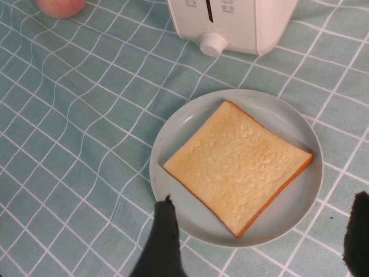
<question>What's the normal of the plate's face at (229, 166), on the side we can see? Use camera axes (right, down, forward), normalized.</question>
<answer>[-0.20, -0.38, -0.90]</answer>
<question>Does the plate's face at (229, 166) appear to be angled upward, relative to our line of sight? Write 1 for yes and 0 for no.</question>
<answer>1</answer>
